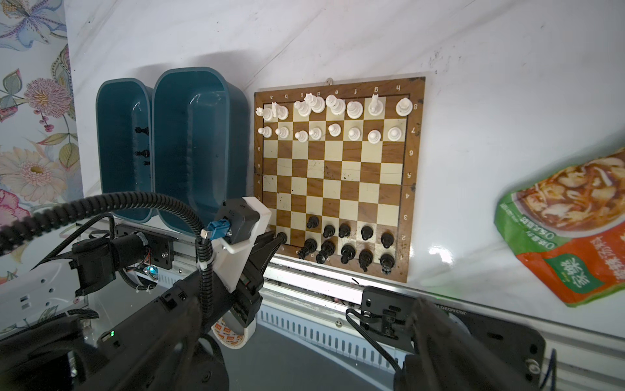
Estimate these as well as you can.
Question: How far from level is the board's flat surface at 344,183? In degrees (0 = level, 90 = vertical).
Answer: 0 deg

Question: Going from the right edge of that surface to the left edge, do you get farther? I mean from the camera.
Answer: Yes

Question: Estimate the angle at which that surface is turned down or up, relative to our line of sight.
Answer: Down by 6 deg

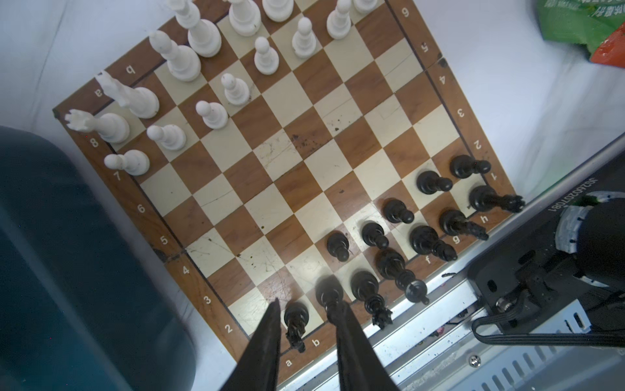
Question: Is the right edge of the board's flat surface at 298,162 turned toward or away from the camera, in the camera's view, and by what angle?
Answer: 0 deg

